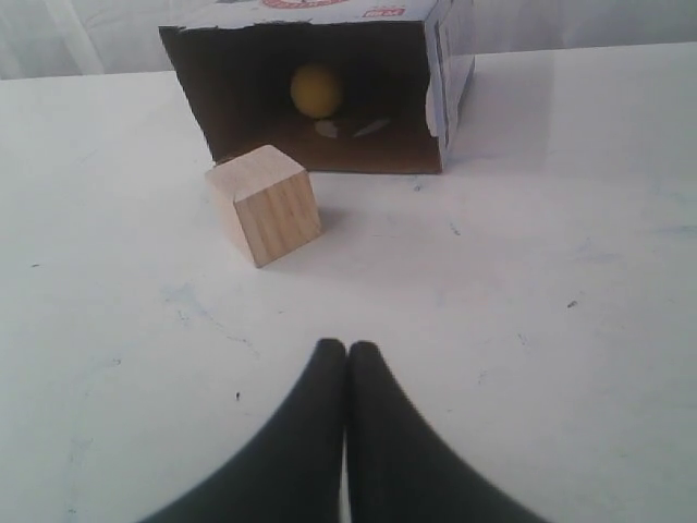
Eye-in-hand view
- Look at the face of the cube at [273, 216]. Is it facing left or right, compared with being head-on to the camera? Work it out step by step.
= Normal (right, down, forward): x=0.55, y=0.47, z=-0.69
Result: right
